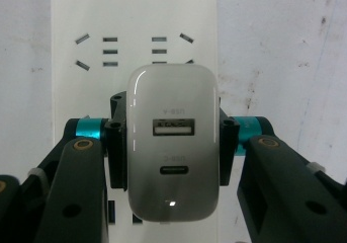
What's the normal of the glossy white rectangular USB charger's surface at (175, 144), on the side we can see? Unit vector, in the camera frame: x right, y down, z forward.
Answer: (0.06, 0.02, -1.00)
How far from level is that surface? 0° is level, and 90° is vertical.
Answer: 5 degrees
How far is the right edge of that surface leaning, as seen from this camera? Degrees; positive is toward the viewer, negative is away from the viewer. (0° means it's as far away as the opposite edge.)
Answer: -4
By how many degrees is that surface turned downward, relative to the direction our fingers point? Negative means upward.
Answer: -17
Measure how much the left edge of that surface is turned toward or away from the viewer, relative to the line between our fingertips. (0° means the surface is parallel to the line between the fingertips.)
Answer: 4 degrees away
